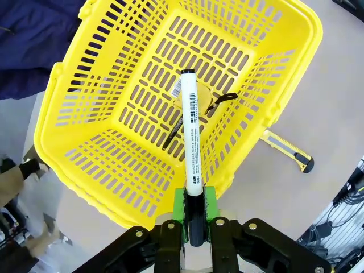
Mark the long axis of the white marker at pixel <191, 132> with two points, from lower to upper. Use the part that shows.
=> <194, 196> and <188, 69>
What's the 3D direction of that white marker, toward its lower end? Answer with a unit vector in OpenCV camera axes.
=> (0.06, 0.97, 0.25)
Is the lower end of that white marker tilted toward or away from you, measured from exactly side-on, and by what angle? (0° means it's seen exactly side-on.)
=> Away by 15 degrees.
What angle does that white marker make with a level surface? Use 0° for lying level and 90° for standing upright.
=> 2 degrees.
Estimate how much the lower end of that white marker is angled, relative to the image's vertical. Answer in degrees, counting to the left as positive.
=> -3
